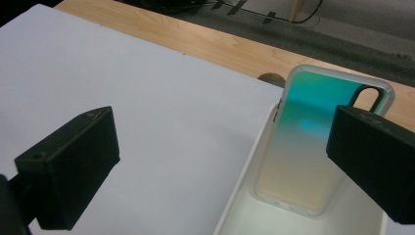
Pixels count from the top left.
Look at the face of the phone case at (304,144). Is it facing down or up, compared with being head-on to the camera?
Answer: down
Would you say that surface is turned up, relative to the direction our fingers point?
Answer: nope
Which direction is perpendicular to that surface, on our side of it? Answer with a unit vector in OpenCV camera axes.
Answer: [-0.35, 0.43, -0.83]
